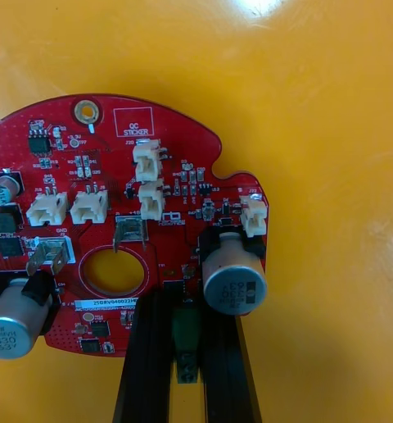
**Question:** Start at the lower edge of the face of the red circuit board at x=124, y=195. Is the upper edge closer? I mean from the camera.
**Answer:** yep

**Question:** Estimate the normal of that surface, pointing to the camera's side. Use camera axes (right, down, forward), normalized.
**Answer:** [0.06, 0.50, -0.87]

